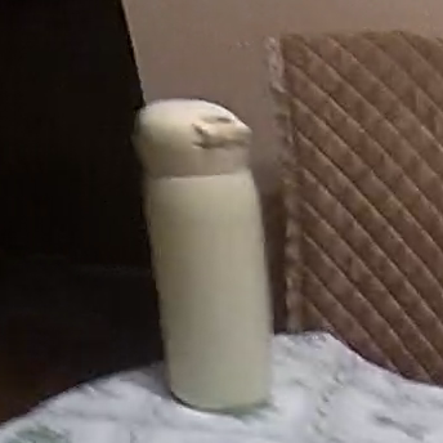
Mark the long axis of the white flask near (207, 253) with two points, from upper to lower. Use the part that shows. (184, 99) and (221, 410)
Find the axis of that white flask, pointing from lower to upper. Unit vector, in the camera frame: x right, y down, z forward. x=-0.06, y=-0.97, z=-0.25
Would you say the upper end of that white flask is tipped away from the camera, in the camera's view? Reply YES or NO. NO
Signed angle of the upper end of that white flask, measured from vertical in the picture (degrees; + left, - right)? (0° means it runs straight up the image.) 7
